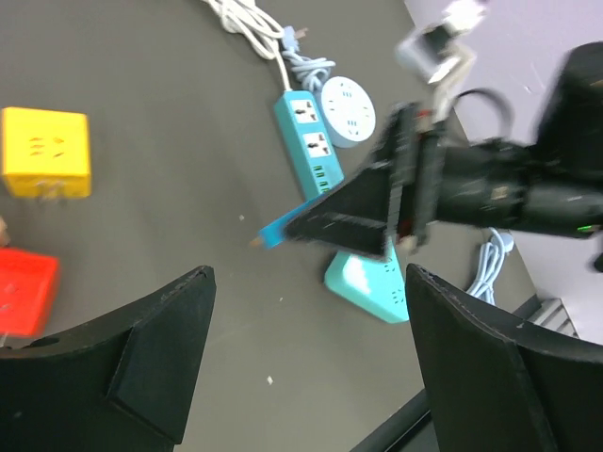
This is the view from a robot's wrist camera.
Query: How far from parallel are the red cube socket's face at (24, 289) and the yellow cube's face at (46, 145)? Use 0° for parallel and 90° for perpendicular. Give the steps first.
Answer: Normal (right, down, forward): x=0.52, y=-0.26, z=-0.82
Other normal: x=0.47, y=-0.23, z=-0.85
Result: 4°
